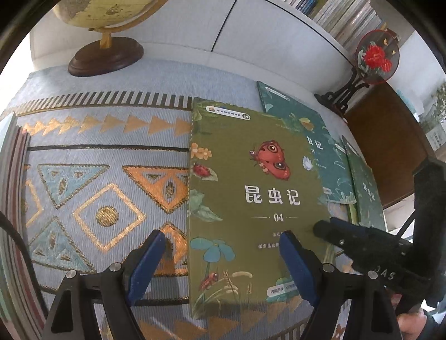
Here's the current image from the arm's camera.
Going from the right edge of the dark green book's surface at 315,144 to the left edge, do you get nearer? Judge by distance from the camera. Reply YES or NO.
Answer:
YES
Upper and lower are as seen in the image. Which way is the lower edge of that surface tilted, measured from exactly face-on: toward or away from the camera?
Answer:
Toward.
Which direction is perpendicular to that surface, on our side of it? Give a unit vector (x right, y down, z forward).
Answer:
[0.34, -0.49, -0.80]
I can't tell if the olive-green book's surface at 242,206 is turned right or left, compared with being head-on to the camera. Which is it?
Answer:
Right.
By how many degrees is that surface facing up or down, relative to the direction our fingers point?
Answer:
40 deg up.
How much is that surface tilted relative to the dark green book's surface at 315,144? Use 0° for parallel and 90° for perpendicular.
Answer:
2 deg.
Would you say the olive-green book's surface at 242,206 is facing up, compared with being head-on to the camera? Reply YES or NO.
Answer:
YES
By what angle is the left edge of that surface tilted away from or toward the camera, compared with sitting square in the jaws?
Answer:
17 deg toward.
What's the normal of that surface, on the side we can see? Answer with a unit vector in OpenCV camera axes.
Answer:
[0.31, -0.48, -0.82]
